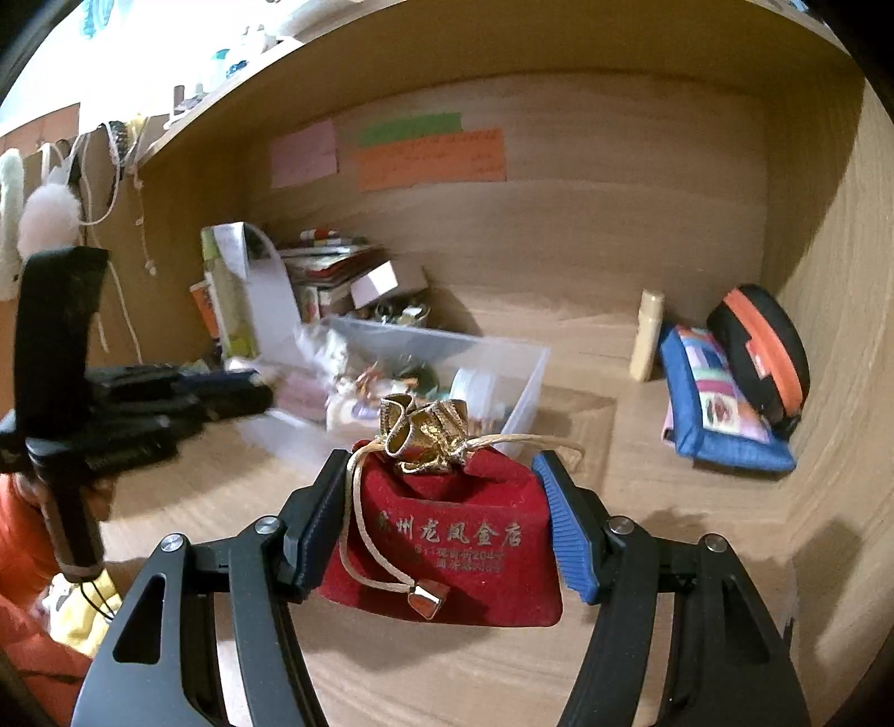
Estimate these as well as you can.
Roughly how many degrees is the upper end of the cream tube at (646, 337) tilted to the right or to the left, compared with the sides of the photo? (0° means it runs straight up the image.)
to the right by 9 deg
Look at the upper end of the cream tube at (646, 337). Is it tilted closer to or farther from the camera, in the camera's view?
closer to the camera
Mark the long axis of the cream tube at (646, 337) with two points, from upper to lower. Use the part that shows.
(652, 290) and (638, 383)
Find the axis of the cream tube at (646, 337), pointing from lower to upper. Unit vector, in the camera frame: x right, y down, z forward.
x=-0.12, y=-0.86, z=-0.49
